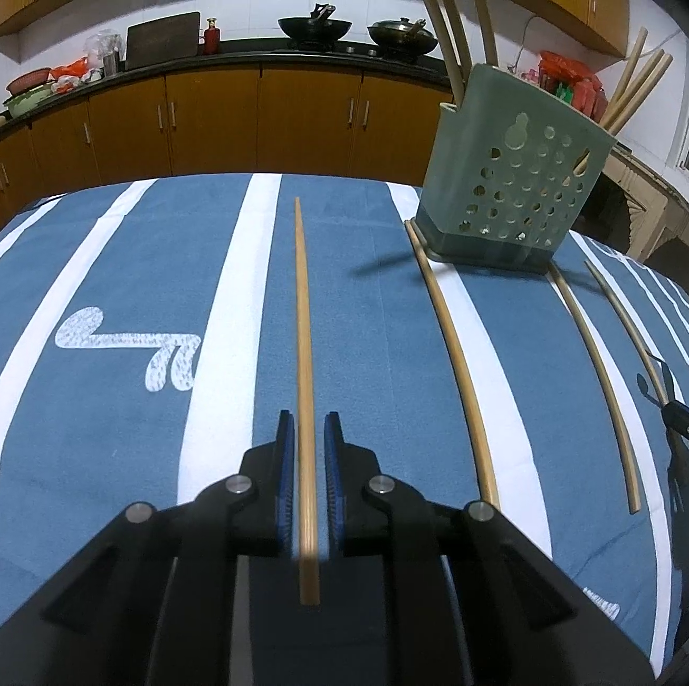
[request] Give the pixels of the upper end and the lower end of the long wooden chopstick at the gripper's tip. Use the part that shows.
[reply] <299, 197> and <312, 605>
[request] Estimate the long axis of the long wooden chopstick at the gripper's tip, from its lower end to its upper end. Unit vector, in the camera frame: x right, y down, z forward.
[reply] (-0.10, -0.77, 0.63)
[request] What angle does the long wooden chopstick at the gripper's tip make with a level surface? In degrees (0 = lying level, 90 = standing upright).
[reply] 1°.
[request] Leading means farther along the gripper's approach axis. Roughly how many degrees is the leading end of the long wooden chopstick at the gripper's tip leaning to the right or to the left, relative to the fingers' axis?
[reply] 2° left.
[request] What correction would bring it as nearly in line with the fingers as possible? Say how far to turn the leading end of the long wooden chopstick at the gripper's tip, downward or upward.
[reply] Turn it 35° down.
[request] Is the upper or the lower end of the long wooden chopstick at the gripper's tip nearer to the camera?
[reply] Lower.
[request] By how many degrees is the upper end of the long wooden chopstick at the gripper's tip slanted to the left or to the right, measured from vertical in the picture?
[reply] 2° left.
